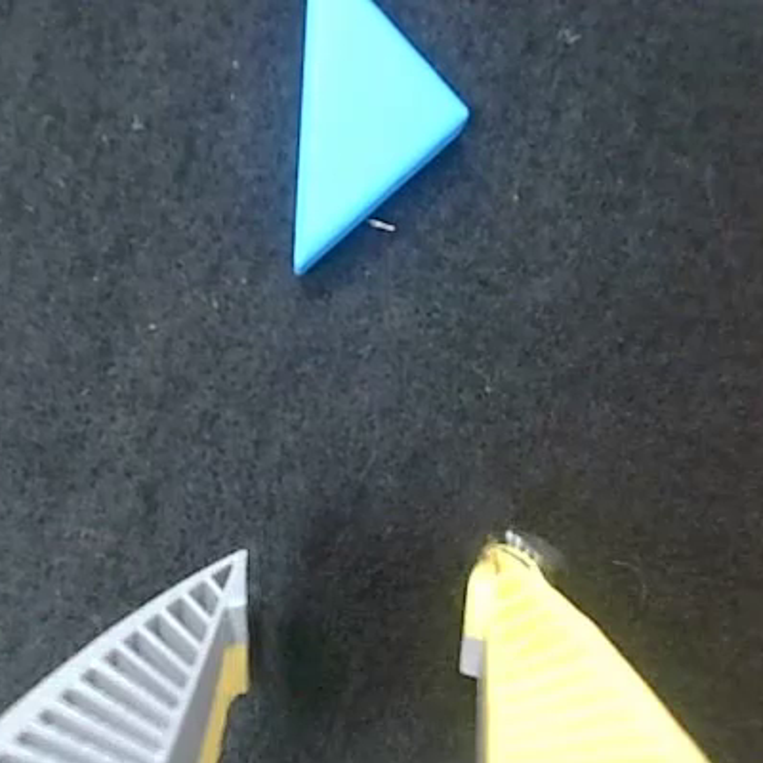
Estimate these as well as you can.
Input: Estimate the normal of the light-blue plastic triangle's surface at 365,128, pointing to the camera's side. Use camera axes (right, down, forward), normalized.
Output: [0.06, 0.01, -1.00]
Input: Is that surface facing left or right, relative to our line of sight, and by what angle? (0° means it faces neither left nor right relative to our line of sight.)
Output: Right by 2°.
